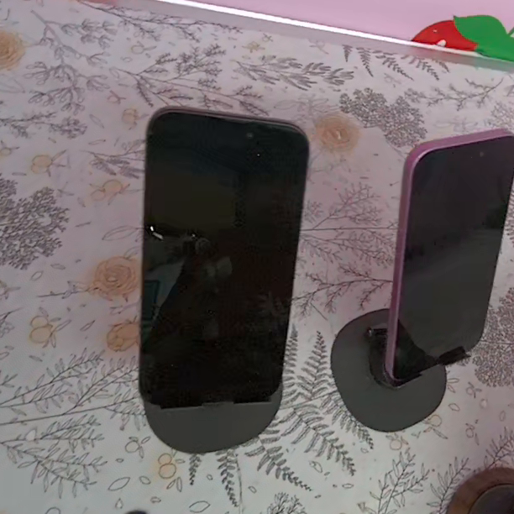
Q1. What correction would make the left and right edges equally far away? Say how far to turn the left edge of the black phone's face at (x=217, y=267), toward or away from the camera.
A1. turn it away from the camera by 1°

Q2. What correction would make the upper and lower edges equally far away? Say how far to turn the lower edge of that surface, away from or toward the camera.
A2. turn it toward the camera by 27°

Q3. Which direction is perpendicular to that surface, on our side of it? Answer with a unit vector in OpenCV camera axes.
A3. x=0.07, y=0.44, z=-0.90

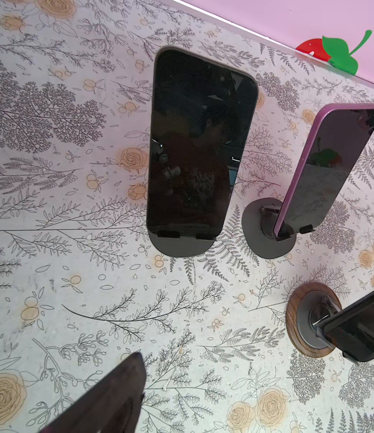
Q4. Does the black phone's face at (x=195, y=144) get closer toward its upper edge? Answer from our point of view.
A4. yes

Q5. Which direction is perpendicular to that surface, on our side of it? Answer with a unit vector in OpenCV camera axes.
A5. x=0.02, y=0.62, z=-0.79

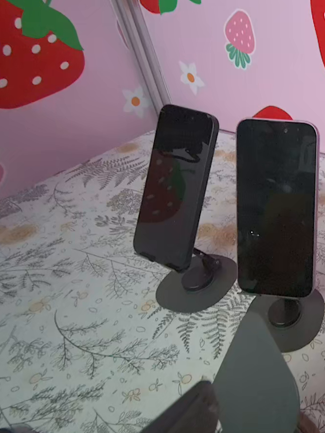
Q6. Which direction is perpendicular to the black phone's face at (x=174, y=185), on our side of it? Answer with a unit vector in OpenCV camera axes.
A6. x=-0.77, y=-0.02, z=-0.64

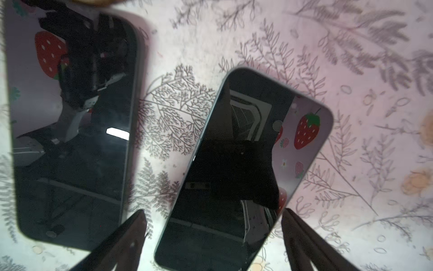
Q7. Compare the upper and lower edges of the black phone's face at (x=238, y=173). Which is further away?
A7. lower

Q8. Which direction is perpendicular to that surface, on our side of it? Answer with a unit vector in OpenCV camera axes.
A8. x=0.02, y=0.26, z=-0.96

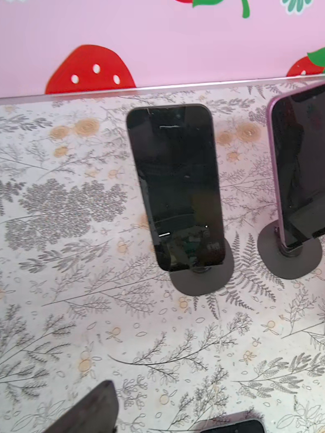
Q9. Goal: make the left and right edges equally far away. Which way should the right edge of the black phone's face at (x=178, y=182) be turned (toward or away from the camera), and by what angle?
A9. turn it away from the camera by 5°

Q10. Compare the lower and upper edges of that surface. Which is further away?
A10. lower

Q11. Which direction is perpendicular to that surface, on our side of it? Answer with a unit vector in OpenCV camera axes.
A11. x=-0.13, y=0.38, z=-0.92

